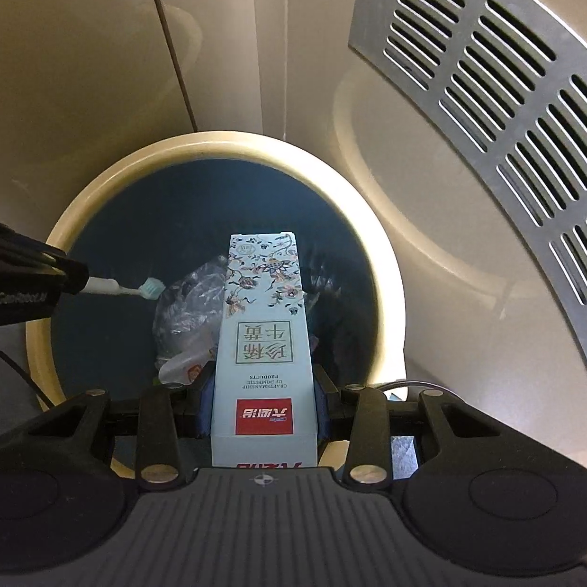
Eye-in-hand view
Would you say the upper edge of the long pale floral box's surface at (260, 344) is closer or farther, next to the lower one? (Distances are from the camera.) farther
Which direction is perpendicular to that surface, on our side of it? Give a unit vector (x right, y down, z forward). [0.00, -0.73, -0.69]
